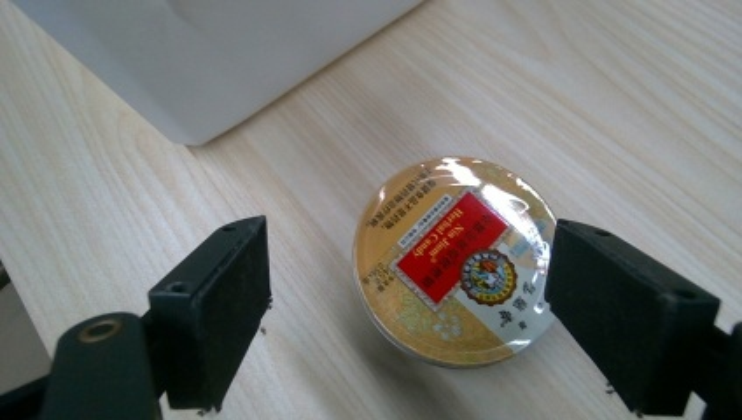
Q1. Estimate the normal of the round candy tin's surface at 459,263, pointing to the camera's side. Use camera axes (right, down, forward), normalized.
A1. [-0.03, -0.34, -0.94]

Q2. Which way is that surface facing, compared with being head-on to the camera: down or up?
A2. Up

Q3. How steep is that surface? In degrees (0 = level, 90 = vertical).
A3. 0°

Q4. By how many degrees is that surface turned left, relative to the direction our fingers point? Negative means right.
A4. 3

